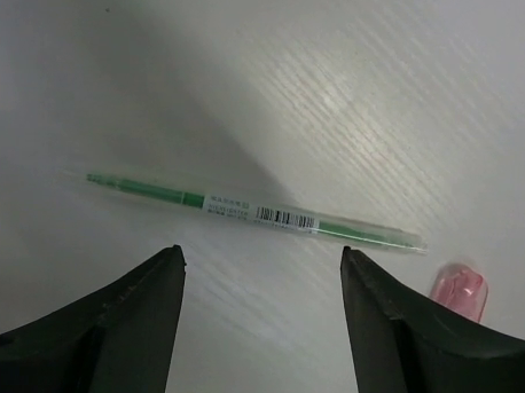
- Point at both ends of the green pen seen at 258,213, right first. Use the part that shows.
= 426,246 and 85,178
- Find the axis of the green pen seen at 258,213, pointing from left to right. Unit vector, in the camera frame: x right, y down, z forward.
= x=0.96, y=0.20, z=0.17
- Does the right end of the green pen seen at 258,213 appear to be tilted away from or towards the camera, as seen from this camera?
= Away.
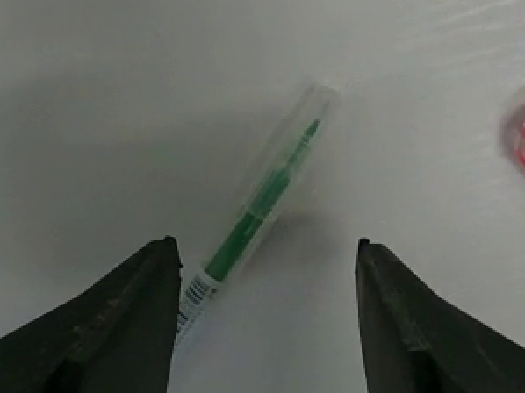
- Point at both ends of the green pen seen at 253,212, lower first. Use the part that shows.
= 175,339 and 329,88
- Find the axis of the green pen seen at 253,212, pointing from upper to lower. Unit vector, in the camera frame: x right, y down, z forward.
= x=-0.48, y=0.80, z=0.36
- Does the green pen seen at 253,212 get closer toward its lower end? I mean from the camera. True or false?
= False.
